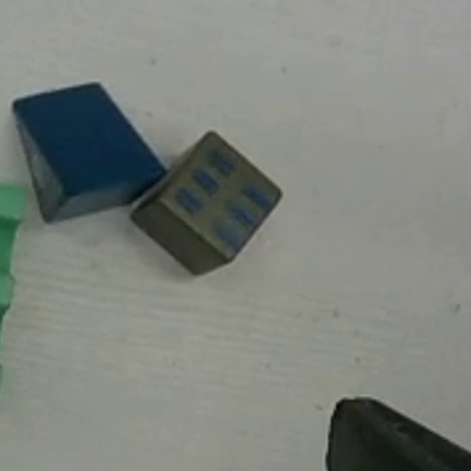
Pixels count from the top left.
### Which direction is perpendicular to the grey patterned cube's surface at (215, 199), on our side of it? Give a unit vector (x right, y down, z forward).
x=0.36, y=-0.18, z=-0.92

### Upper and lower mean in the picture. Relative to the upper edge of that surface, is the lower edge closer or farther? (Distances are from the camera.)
Closer

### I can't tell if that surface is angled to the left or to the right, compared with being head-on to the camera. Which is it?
Right

